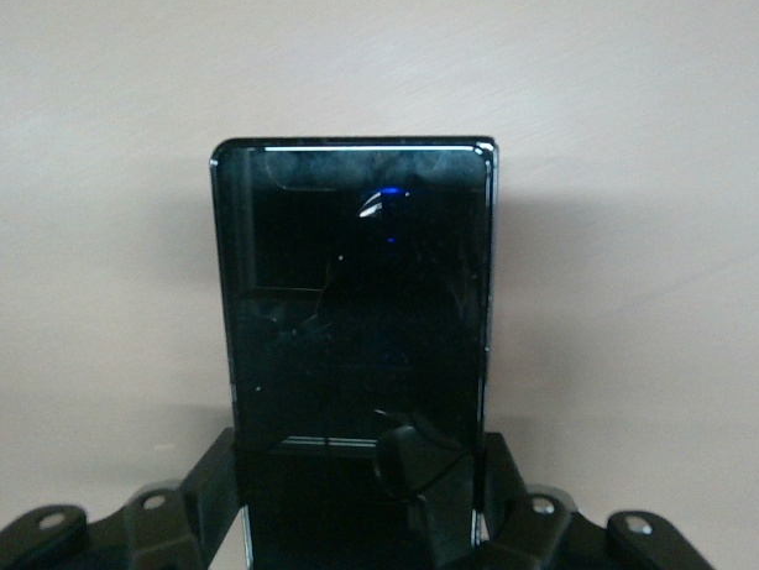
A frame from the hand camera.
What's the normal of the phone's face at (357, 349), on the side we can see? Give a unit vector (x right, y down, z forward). (-0.07, 0.25, -0.97)
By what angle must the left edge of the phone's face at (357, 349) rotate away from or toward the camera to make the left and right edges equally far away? Turn it toward the camera by 7°.
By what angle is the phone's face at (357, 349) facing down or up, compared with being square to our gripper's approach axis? Down by 6°.
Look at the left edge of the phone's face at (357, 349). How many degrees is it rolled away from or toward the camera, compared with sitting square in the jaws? Away by 2°.
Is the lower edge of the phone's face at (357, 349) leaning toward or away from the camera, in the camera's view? Away.
